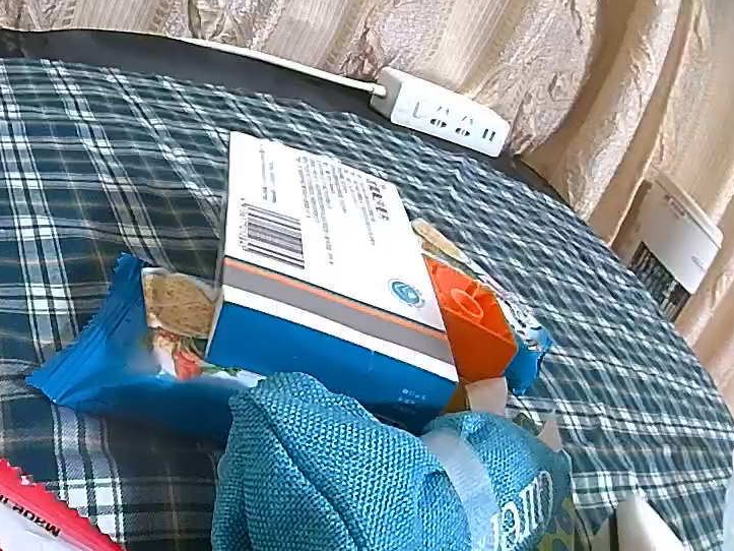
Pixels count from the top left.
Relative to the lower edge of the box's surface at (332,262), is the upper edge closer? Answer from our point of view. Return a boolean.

false

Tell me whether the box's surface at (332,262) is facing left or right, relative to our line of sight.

right

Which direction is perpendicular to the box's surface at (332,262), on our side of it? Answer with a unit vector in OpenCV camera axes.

[0.41, -0.77, -0.49]

